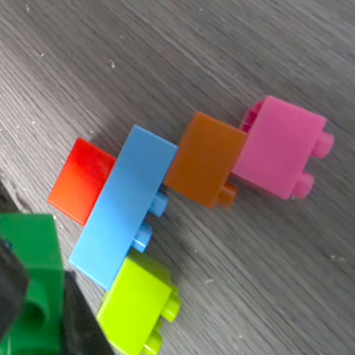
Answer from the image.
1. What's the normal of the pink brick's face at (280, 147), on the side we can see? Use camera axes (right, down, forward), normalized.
[0.06, 0.13, -0.99]
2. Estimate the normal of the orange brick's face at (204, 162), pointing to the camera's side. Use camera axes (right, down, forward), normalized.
[0.02, 0.04, -1.00]
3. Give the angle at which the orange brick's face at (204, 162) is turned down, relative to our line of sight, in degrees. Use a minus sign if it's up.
0
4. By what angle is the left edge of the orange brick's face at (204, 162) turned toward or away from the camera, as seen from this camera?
Toward the camera by 4°
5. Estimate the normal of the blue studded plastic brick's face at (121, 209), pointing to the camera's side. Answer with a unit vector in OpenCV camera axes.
[0.01, 0.01, -1.00]
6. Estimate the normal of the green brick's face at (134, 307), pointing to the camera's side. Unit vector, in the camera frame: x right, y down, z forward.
[0.09, 0.07, -0.99]
